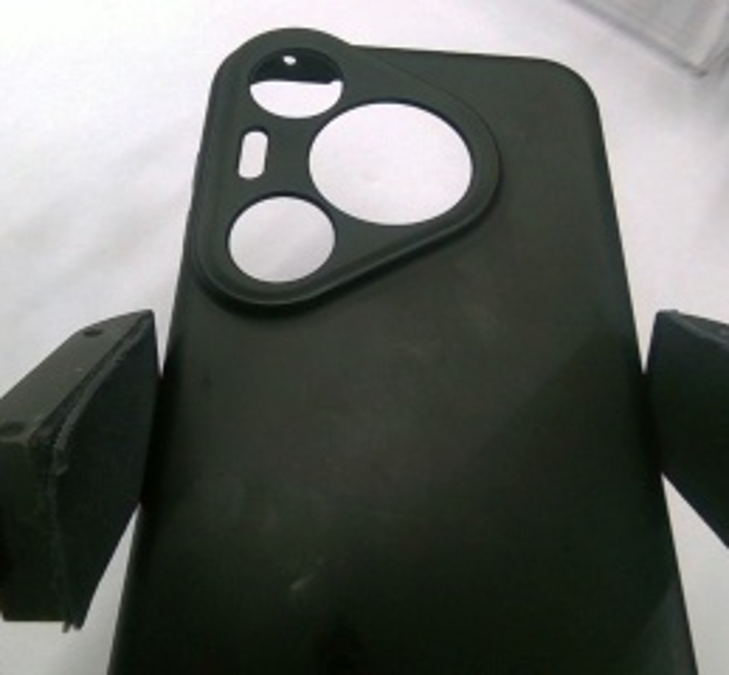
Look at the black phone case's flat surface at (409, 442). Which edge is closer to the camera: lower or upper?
The lower edge.
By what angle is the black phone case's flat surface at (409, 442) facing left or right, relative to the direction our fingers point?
Right by 1 deg.
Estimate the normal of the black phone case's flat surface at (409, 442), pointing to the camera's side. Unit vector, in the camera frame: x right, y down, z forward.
[0.06, -0.39, -0.92]
